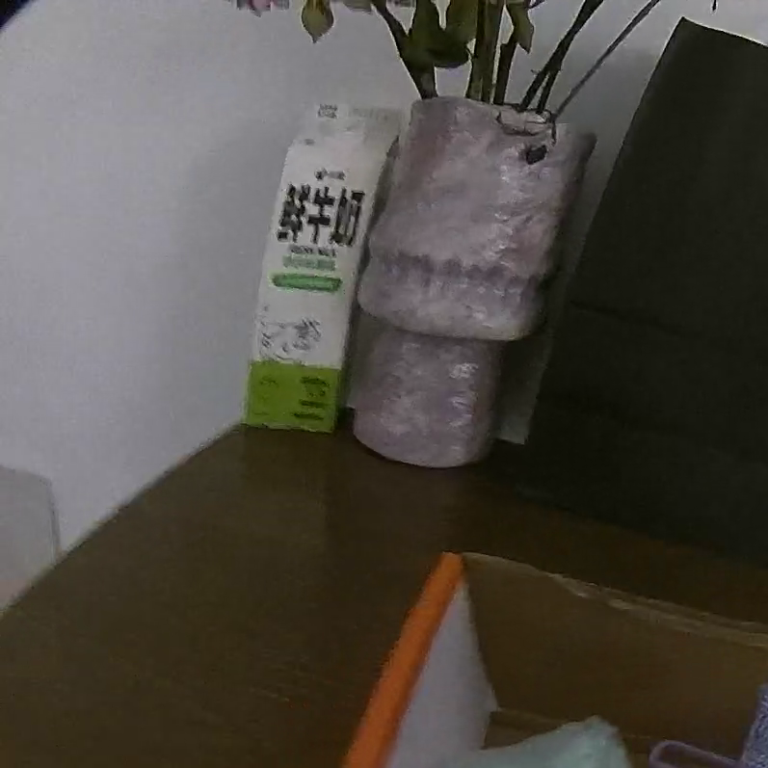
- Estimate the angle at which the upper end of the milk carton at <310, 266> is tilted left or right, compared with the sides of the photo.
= Right by 12°
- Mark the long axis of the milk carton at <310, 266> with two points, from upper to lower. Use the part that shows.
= <352, 105> and <286, 431>
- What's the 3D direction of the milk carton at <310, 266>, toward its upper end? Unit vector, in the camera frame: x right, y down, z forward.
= x=0.13, y=-0.96, z=-0.26
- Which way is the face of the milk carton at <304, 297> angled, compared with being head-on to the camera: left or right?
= Left
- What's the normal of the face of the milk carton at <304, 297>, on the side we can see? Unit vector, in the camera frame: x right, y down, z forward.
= x=-0.14, y=0.25, z=-0.96
